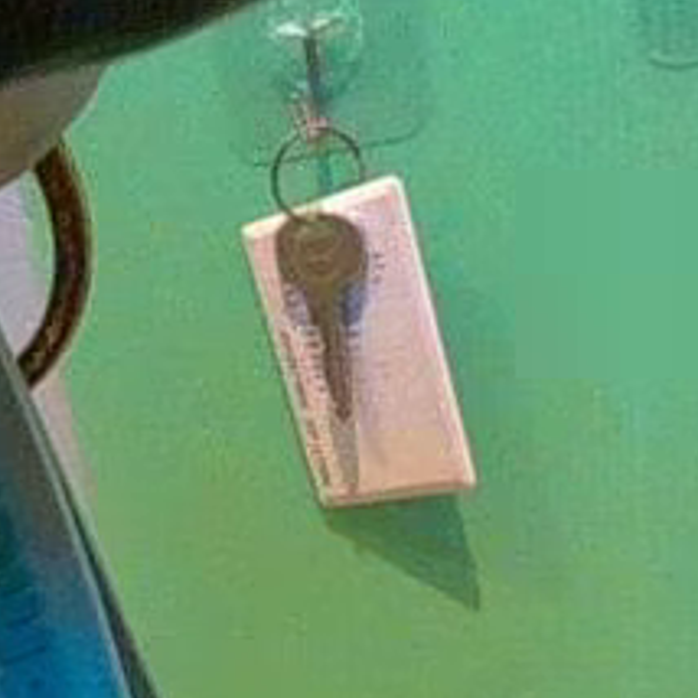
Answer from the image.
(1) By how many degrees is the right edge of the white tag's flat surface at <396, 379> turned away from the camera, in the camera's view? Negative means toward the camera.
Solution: -28
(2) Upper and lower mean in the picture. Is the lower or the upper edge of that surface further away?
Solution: Lower.
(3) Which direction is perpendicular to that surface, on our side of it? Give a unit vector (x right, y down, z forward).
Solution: (-0.48, 0.26, -0.84)
